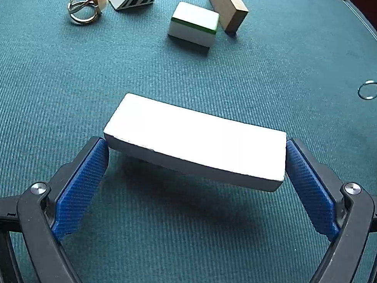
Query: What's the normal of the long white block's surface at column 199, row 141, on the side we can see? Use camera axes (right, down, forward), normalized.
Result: [0.05, -0.50, -0.86]
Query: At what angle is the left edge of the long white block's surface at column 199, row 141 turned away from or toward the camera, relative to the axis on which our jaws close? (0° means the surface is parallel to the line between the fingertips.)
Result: toward by 3 degrees
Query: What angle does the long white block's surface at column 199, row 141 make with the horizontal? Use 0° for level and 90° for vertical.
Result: 12 degrees
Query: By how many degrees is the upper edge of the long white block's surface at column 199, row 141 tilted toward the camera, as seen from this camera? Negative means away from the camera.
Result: -30
